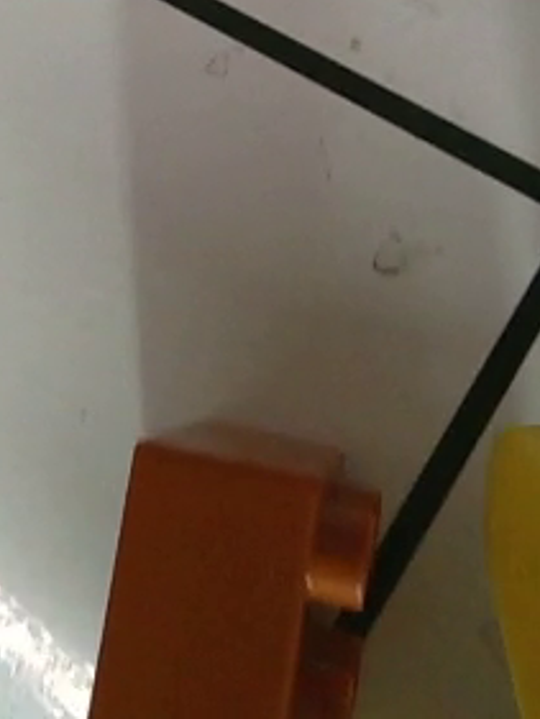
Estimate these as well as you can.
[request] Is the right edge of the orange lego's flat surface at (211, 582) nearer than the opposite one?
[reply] yes
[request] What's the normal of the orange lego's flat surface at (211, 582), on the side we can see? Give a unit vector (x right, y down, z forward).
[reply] [-0.12, 0.05, -0.99]
